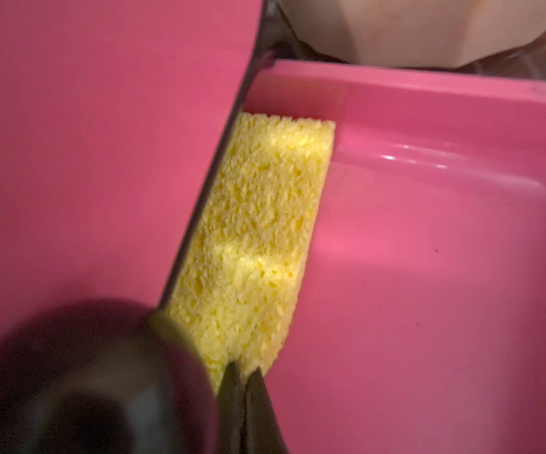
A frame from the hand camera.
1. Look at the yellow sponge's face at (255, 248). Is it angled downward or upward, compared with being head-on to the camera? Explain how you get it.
Normal (right, down, forward): [-0.14, -0.22, -0.96]
Result: up
